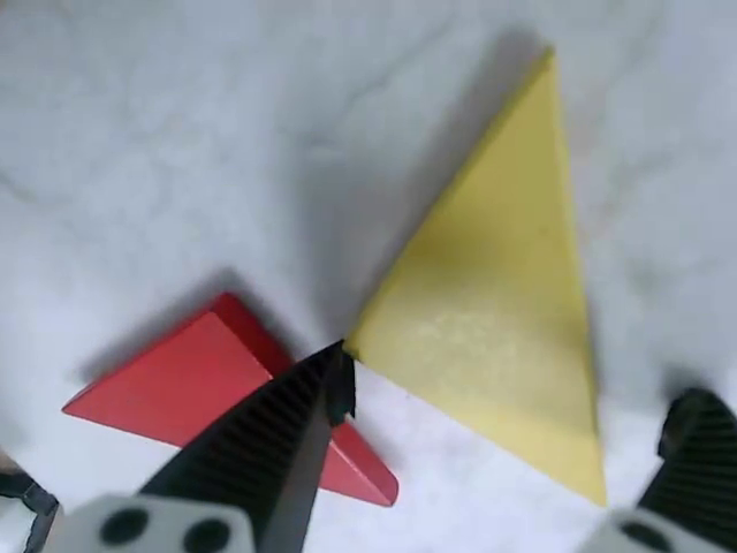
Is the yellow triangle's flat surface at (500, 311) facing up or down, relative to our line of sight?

Down

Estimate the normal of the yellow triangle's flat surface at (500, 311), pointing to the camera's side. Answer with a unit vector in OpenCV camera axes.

x=-0.24, y=0.51, z=-0.83

